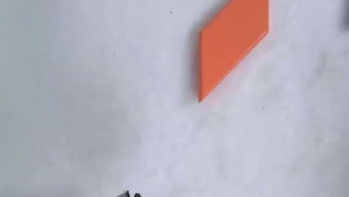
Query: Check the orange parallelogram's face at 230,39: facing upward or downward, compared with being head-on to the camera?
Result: upward
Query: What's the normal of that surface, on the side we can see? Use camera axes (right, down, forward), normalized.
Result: x=0.01, y=-0.15, z=-0.99
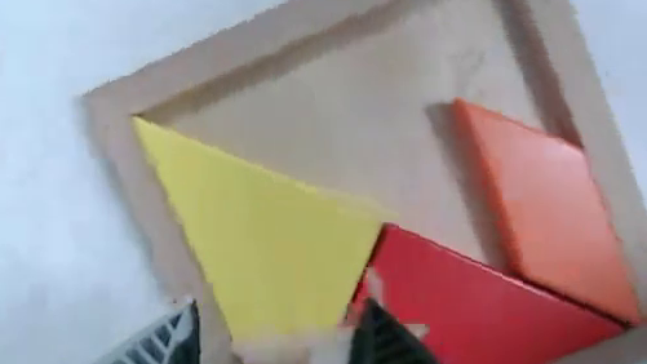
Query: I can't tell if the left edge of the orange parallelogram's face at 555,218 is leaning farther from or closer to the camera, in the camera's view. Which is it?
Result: closer to the camera
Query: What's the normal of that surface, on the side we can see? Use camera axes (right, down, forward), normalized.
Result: x=0.18, y=0.03, z=-0.98
